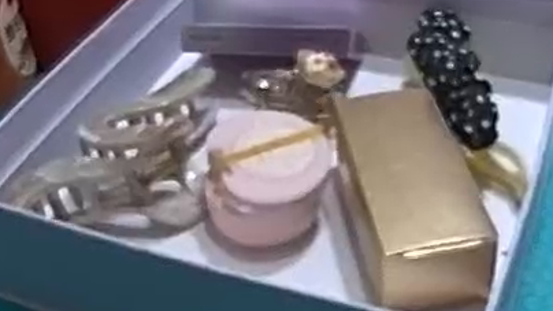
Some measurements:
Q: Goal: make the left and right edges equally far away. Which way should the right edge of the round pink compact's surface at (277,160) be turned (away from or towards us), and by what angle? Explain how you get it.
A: Normal (right, down, forward): [0.01, -0.71, -0.71]
Result: turn it 1° towards us
